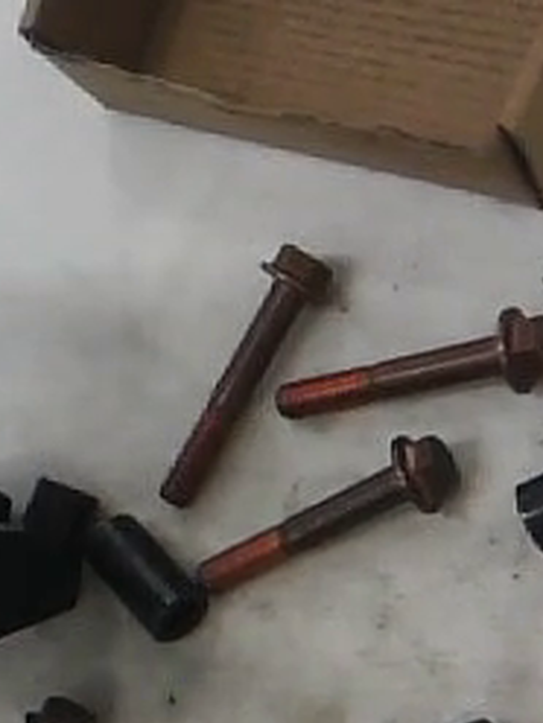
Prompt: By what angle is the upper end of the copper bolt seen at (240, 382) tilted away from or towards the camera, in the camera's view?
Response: towards by 4°

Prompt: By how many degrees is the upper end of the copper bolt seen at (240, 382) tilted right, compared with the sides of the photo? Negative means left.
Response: 29

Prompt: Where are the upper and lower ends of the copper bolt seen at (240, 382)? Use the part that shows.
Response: (310, 256) and (173, 505)

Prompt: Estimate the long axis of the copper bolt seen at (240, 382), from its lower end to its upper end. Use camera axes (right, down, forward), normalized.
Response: (0.49, -0.87, -0.04)

